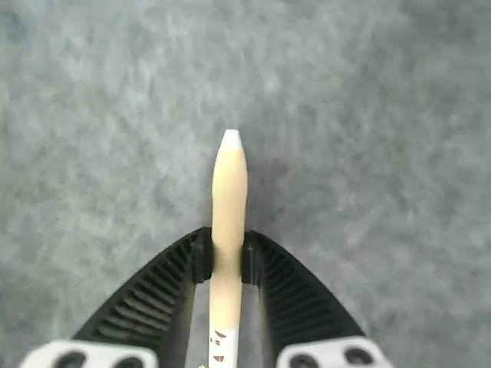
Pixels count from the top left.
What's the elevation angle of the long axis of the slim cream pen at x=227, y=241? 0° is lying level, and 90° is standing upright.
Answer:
4°
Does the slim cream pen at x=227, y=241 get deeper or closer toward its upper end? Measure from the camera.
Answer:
closer
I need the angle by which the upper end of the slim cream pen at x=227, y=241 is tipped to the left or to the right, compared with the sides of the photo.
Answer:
to the right by 3°
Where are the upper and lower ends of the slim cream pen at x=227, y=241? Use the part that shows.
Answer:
x=232, y=129 and x=221, y=367
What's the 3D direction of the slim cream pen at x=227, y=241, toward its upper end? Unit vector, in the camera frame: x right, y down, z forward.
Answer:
(0.05, -0.98, -0.17)
